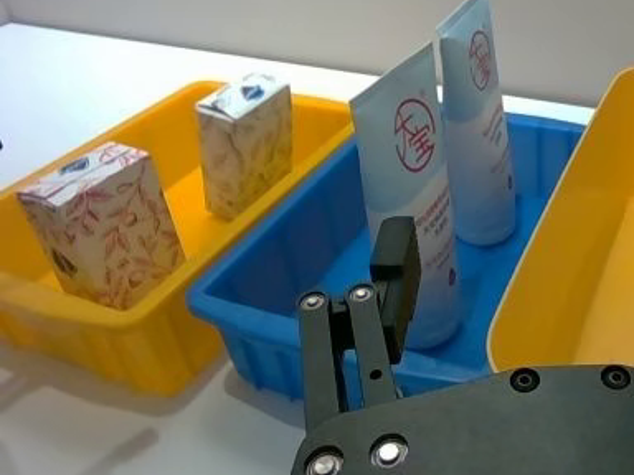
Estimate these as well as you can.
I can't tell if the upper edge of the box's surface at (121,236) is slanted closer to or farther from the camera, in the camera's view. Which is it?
Closer to the camera
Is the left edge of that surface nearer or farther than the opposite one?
Nearer
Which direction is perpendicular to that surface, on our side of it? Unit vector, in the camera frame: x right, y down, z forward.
x=0.76, y=0.29, z=-0.58
